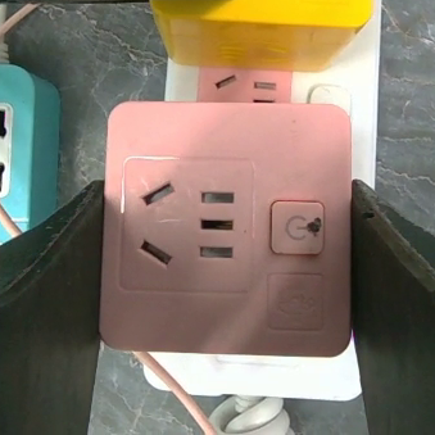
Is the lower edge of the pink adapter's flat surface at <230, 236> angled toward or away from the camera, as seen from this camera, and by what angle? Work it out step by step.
Normal (right, down, forward): (-0.06, 0.01, -1.00)
Result: Away by 2 degrees.
